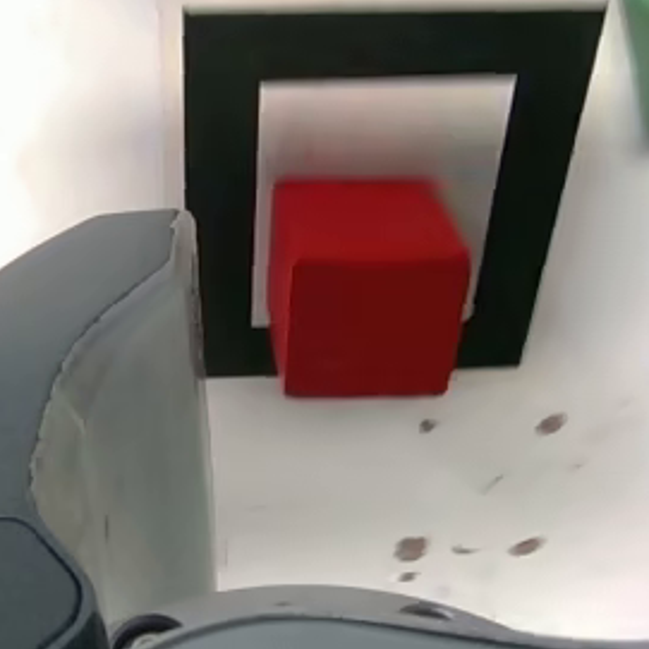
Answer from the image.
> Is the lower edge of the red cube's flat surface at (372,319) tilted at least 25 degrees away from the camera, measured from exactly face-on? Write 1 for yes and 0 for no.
1
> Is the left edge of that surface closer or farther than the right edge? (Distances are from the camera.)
closer
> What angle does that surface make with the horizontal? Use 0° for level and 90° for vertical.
1 degree
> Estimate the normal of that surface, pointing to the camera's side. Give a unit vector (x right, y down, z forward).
[0.15, 0.60, -0.79]
